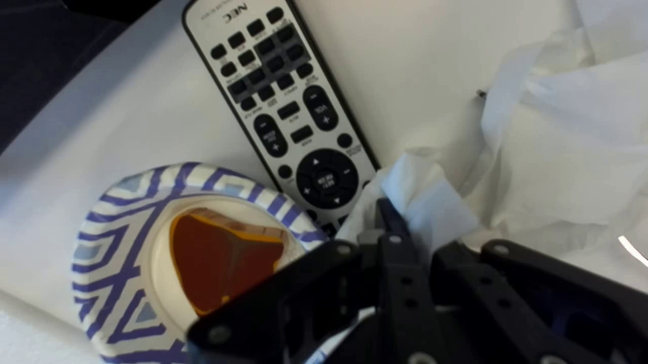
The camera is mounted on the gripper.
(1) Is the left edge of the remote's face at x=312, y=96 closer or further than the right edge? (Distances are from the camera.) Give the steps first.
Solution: Normal (right, down, forward): x=-0.17, y=0.19, z=-0.97
Result: further
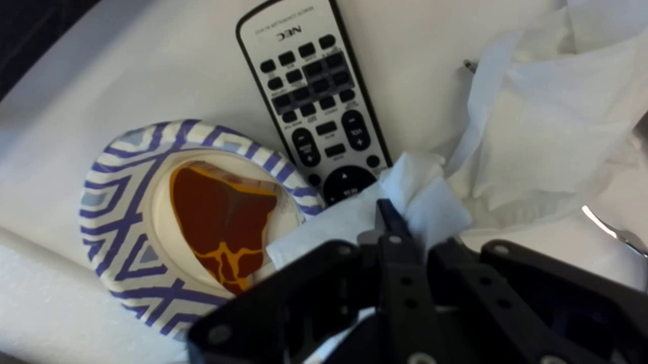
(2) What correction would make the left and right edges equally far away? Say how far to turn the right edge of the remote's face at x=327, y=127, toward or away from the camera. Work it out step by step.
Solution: Normal (right, down, forward): x=-0.09, y=0.31, z=-0.95
Result: turn it away from the camera by 5 degrees
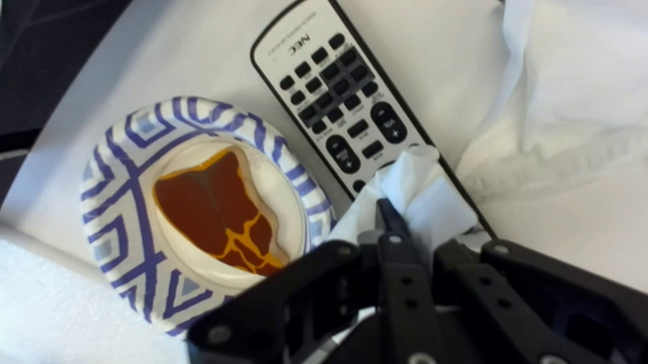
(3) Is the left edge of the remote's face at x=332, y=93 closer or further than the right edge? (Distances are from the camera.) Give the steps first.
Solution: Normal (right, down, forward): x=-0.23, y=0.29, z=-0.93
Result: further
